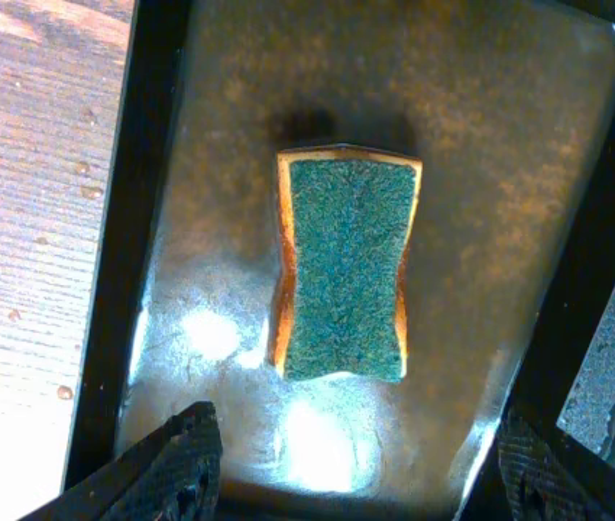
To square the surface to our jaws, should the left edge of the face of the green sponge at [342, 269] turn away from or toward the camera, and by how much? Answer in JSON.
{"turn": "away", "degrees": 7}

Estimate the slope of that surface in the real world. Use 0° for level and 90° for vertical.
1 degree.

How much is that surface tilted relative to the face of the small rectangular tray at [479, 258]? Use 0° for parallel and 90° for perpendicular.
1 degree.

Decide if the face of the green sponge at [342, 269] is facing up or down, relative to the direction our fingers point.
Up.

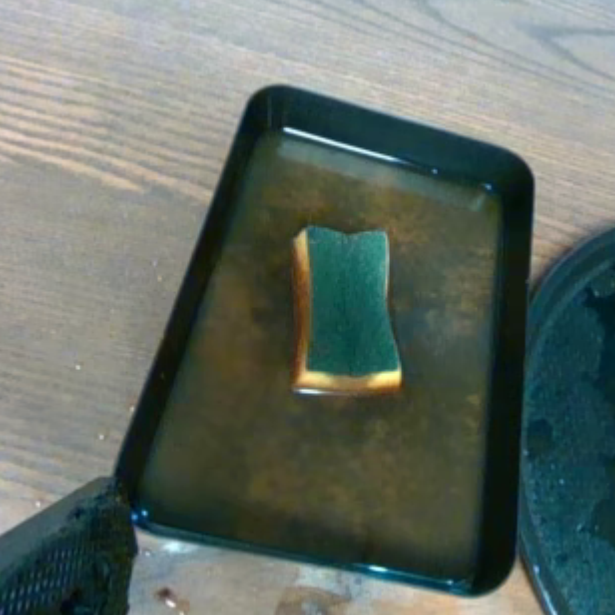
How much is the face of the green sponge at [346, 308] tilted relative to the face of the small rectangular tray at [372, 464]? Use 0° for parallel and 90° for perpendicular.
2 degrees.

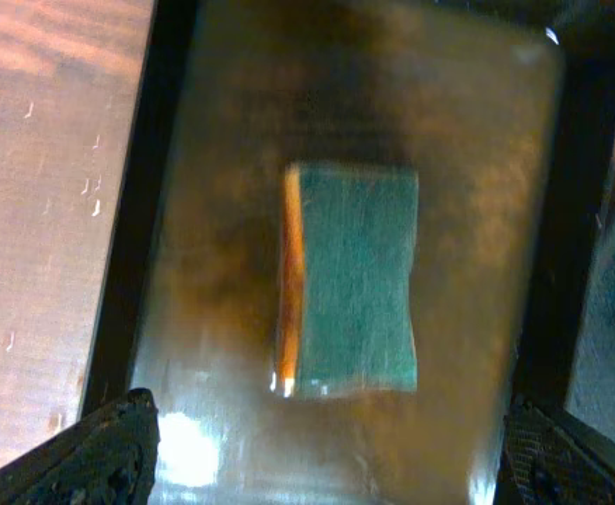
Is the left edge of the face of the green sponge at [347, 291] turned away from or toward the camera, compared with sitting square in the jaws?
Toward.

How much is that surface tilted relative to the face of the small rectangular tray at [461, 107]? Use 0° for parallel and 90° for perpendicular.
1 degree.

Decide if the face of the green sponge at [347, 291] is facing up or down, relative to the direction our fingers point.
Up.

